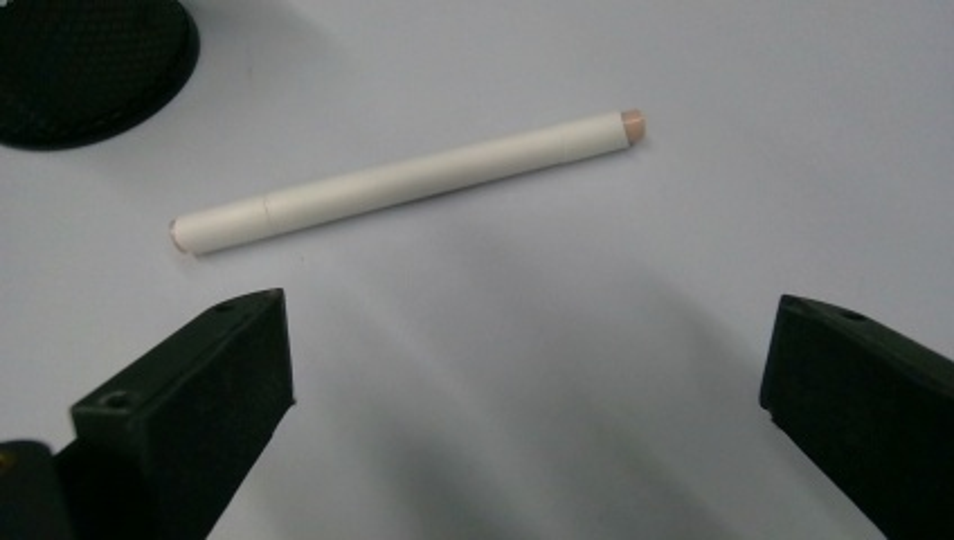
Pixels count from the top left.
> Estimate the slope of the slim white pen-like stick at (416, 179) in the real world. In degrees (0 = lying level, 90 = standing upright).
0°
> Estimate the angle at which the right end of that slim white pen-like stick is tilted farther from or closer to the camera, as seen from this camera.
farther from the camera by 1°
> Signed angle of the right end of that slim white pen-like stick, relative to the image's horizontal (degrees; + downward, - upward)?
-14
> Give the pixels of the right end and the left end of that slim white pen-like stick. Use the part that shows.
(644, 123) and (173, 240)
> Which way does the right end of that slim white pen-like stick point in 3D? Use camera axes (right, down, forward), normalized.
(0.96, -0.26, 0.09)
